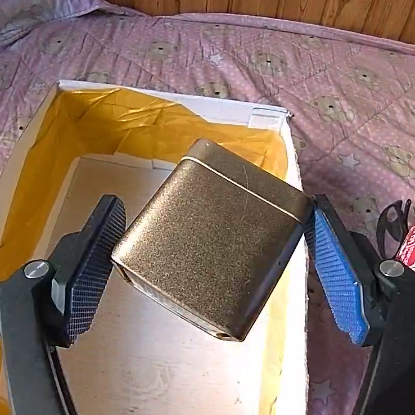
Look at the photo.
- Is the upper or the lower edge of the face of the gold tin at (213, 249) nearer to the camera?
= the lower edge
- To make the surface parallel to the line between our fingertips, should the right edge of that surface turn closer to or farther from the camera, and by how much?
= turn it closer to the camera by 6 degrees
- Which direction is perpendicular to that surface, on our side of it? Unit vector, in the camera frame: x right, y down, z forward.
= [0.11, -0.33, -0.94]
